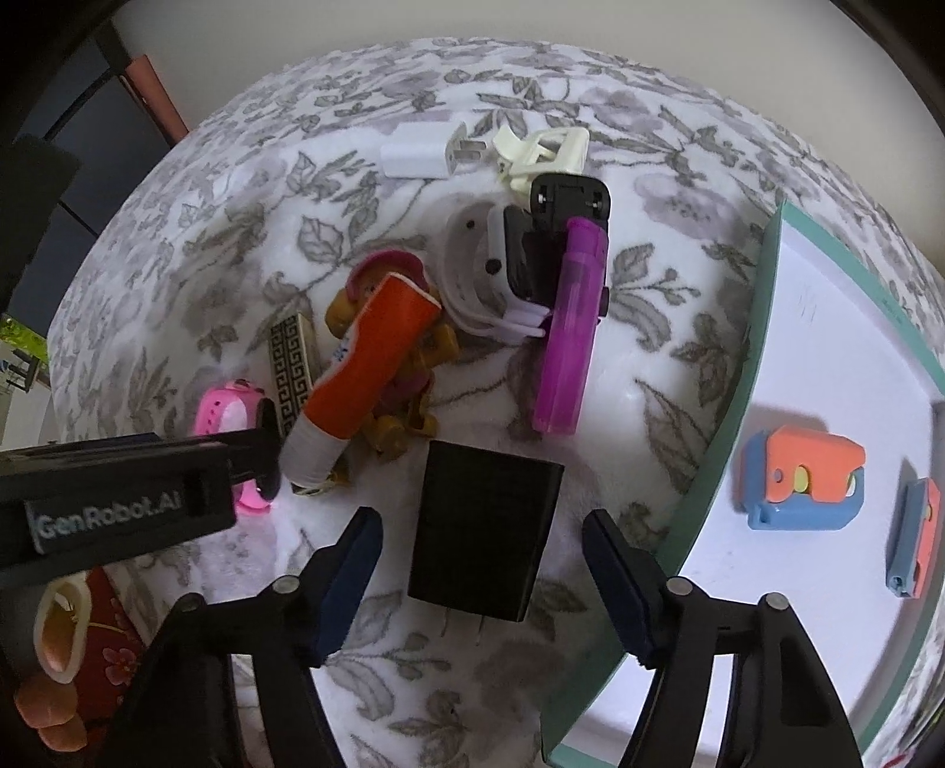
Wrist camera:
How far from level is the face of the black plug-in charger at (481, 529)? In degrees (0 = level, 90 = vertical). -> 9°.
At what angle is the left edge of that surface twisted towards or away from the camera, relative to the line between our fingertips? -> 7° away.
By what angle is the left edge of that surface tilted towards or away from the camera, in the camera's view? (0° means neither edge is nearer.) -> 6° away.
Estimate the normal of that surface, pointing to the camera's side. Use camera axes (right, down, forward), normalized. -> (-0.14, -0.21, -0.97)
